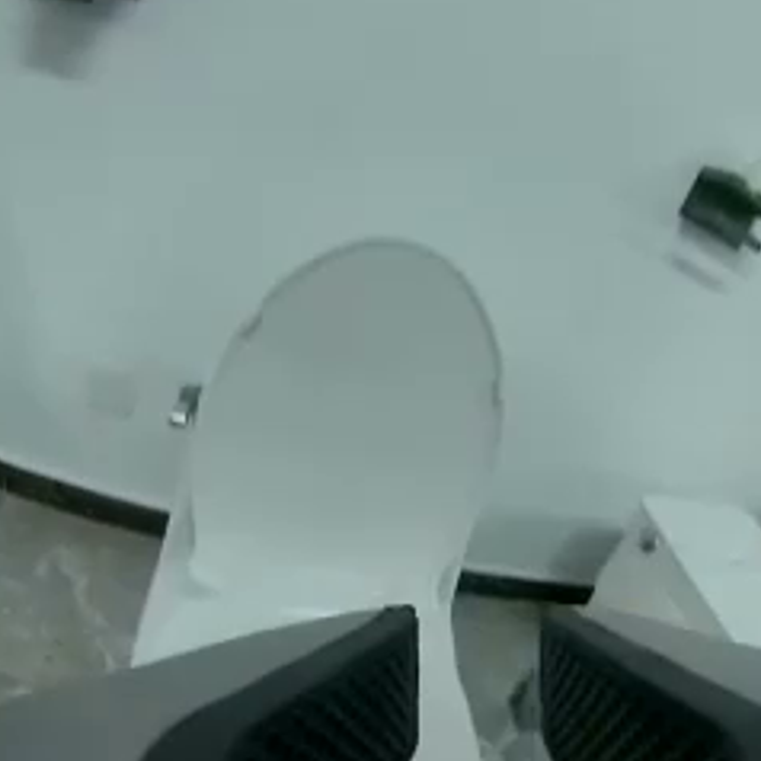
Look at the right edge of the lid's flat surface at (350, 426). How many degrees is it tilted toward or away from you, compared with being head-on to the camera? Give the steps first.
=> Normal (right, down, forward): x=0.10, y=0.26, z=-0.96
Result: away by 3°
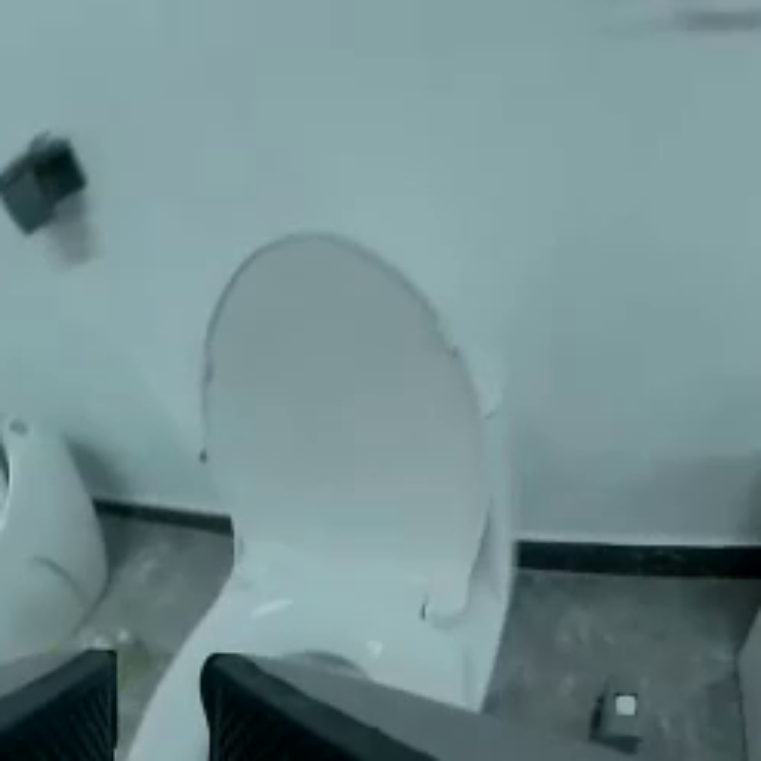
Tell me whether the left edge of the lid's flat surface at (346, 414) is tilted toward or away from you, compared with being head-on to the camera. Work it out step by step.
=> Normal (right, down, forward): x=-0.25, y=0.30, z=-0.92
Result: away
